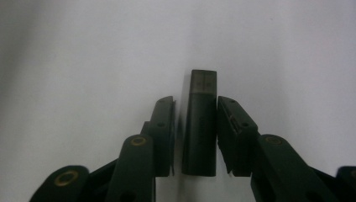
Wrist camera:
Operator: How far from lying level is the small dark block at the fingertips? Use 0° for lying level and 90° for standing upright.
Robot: 3 degrees
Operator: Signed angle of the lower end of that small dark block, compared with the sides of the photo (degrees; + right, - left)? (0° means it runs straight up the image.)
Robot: -3
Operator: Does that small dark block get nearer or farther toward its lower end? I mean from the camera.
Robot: nearer
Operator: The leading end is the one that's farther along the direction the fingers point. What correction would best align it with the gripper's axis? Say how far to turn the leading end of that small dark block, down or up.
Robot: turn it 54 degrees down
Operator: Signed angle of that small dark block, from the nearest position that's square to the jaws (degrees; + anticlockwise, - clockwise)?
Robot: -6
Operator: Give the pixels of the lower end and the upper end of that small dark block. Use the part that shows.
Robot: x=198, y=175 and x=203, y=70
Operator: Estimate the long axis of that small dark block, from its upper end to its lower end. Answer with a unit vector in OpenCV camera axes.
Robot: [-0.08, 0.95, -0.31]
